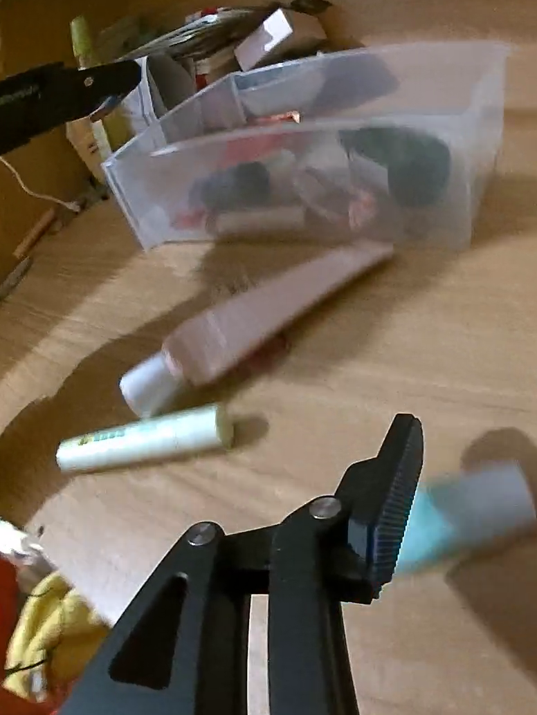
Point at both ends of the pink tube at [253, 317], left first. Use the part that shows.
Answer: [126, 403] and [388, 241]
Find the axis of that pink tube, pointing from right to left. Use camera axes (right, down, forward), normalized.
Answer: x=-0.82, y=0.52, z=-0.23
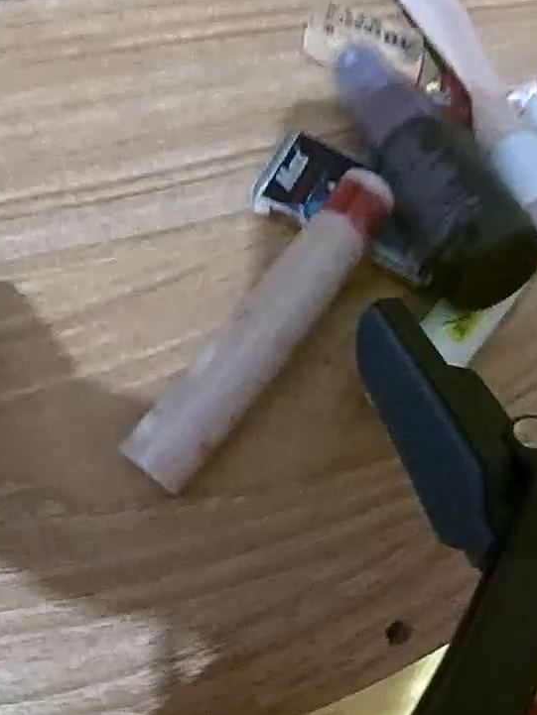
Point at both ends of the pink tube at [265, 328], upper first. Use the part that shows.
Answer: [377, 175] and [143, 473]
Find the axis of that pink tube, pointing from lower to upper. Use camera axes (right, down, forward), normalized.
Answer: x=0.59, y=-0.77, z=0.25
